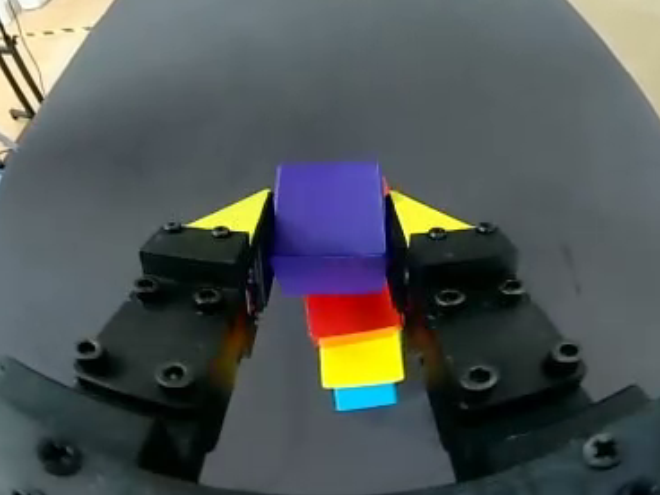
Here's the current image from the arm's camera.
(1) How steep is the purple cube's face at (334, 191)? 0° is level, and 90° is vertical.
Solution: 6°
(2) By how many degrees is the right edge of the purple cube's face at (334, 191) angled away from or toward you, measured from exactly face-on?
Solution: 4° toward me
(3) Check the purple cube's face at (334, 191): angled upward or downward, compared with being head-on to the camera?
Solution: Upward
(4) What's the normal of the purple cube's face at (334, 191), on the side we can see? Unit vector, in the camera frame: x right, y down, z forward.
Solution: [-0.06, -0.49, -0.87]
